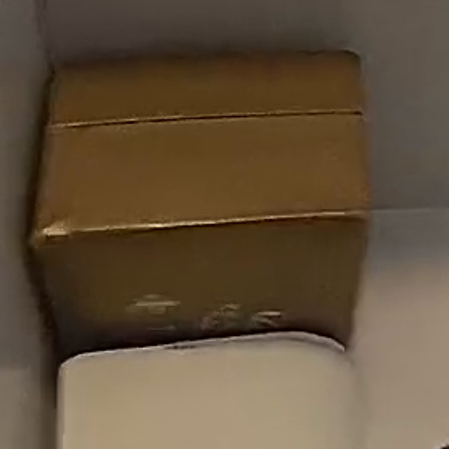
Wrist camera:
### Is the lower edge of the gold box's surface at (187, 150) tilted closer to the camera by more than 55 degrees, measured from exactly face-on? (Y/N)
N

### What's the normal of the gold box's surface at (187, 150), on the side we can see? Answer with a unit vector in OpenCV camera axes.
(0.01, -0.59, -0.81)

